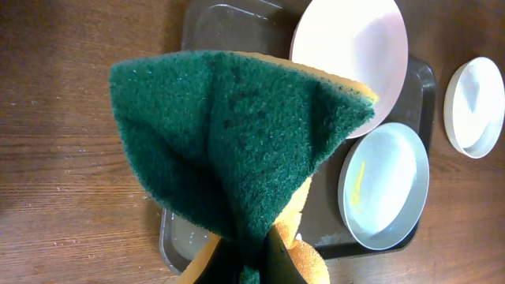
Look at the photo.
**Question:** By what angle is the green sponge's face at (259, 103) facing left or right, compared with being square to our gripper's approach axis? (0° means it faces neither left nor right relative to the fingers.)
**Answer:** Left by 4°.

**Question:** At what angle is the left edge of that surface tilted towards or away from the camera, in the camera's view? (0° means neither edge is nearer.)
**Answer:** Away by 2°.

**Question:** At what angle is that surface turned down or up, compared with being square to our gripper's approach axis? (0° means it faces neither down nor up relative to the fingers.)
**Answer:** Up by 26°.

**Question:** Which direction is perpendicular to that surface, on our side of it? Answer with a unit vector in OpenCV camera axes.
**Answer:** (-0.07, 0.01, -1.00)

